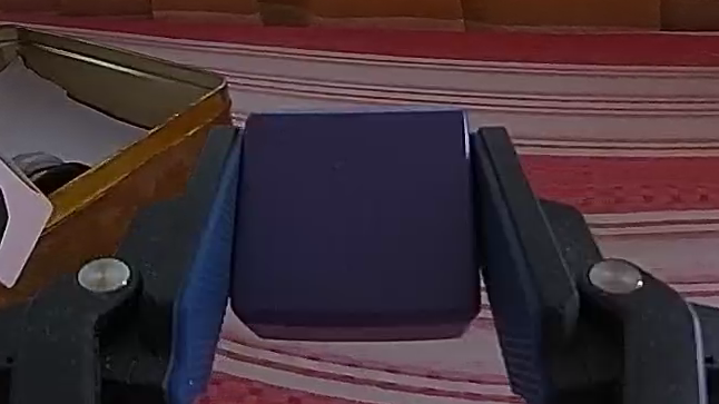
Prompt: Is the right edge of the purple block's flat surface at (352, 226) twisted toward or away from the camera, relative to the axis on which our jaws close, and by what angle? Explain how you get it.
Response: Normal (right, down, forward): (-0.11, -0.30, -0.95)
Line between the fingertips: (1.00, 0.00, 0.01)
Result: toward by 7 degrees

